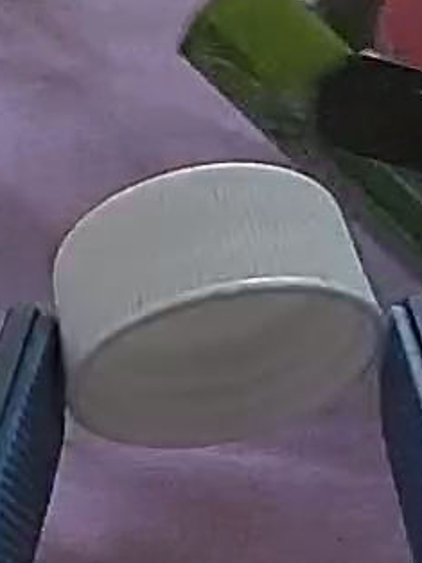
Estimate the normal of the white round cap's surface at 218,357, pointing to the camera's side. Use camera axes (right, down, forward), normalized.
x=0.17, y=0.73, z=-0.66
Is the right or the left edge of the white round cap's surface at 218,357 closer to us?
the left edge
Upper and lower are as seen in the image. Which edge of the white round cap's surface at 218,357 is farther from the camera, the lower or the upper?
the lower edge
